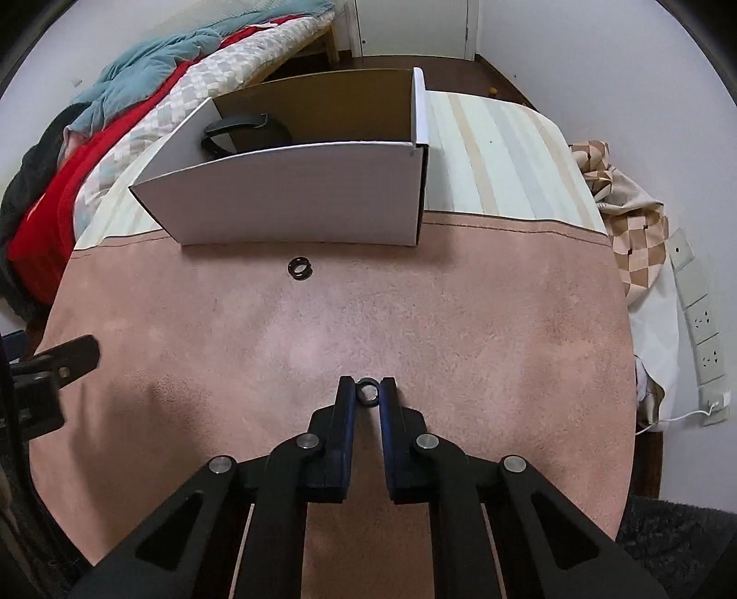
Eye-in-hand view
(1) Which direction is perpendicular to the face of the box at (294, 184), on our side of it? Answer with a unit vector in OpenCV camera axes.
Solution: x=-0.11, y=0.89, z=-0.43
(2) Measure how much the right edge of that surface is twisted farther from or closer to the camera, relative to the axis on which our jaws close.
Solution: 6° closer to the camera.
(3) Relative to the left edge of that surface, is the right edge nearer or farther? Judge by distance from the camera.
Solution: Nearer.
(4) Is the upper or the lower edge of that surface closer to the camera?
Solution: The upper edge.
